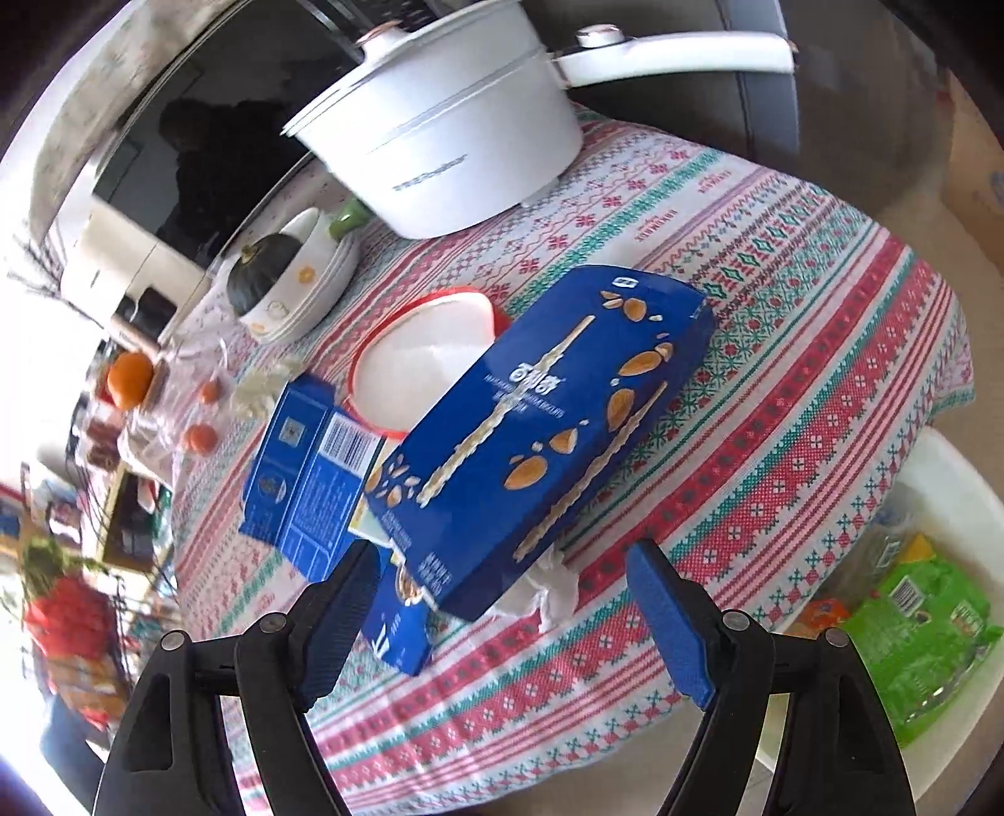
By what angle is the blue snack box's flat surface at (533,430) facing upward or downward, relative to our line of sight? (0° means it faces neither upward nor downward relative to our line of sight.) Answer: 38 degrees up
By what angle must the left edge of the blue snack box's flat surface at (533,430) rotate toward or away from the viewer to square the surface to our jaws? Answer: turn it 26 degrees toward the viewer
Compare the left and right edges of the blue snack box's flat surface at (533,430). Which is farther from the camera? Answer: left
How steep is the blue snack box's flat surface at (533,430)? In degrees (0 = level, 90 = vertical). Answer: 14 degrees
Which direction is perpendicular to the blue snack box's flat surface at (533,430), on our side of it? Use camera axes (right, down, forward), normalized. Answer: x=-0.45, y=-0.61, z=-0.66
